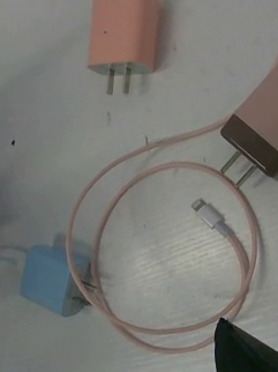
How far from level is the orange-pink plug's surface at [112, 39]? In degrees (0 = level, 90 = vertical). 1 degree
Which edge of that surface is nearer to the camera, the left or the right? right
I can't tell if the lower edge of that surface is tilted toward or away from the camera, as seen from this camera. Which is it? toward
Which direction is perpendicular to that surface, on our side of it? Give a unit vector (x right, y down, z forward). (-0.47, -0.08, -0.88)
